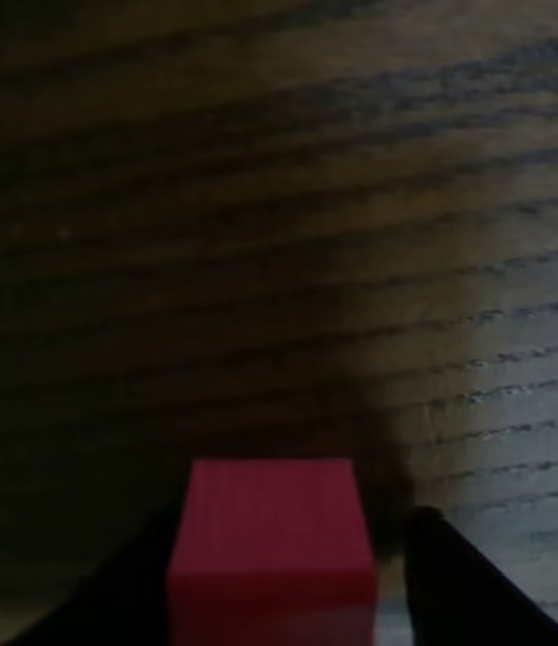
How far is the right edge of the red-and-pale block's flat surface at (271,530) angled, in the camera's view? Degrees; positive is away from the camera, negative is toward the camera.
2
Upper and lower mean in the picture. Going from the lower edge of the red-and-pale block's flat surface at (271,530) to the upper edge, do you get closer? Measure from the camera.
No
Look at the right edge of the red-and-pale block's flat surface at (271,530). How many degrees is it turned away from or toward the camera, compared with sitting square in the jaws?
3° away from the camera
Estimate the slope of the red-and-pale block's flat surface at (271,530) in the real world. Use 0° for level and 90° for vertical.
84°
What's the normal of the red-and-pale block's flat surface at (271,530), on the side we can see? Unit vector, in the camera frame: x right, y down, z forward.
x=0.04, y=-0.93, z=-0.36
